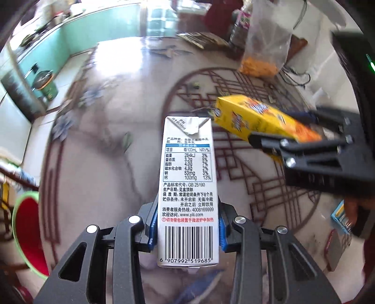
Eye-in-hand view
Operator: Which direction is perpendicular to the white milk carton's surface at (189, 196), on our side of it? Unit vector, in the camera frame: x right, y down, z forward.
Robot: (0.02, -0.50, -0.87)
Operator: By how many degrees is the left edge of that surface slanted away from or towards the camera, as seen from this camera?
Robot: 1 deg towards
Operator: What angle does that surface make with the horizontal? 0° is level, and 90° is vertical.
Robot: 10 deg
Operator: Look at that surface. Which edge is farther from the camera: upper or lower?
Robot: upper
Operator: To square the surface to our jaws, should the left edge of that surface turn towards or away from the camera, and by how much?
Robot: 0 deg
